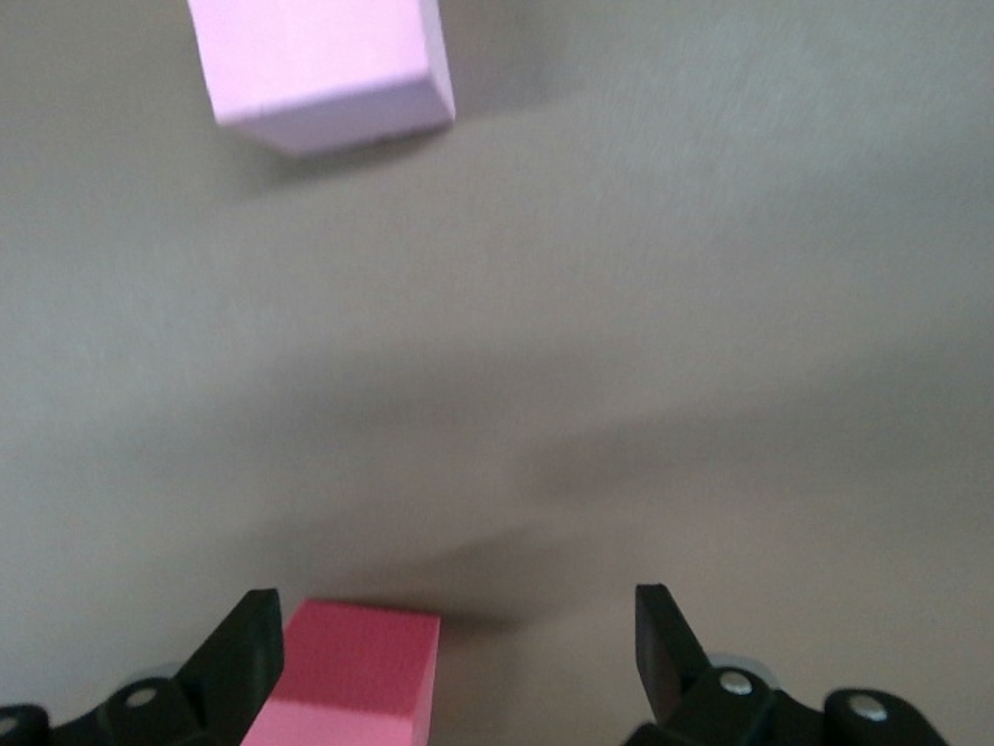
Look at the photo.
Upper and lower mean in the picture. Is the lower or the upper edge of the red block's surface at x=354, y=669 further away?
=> the upper edge
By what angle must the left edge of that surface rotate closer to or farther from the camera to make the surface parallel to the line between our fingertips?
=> turn it farther from the camera by 6°
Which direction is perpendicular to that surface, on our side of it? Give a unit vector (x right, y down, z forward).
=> (0.08, -0.98, -0.20)
